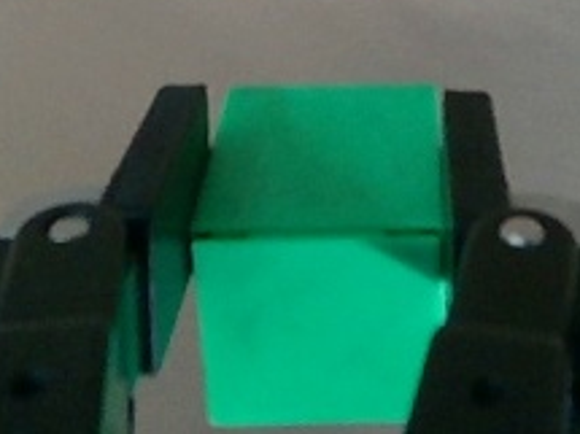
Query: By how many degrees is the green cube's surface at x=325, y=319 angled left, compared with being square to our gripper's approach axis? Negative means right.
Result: 5
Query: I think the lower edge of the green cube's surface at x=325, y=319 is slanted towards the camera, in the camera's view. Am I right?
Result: no
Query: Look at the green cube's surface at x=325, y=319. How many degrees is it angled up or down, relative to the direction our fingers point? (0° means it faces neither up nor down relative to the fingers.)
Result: 11° down
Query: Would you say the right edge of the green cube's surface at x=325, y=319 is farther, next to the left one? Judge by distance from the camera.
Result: no
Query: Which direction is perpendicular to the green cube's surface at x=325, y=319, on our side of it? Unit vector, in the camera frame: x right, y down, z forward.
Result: x=-0.16, y=0.61, z=-0.78
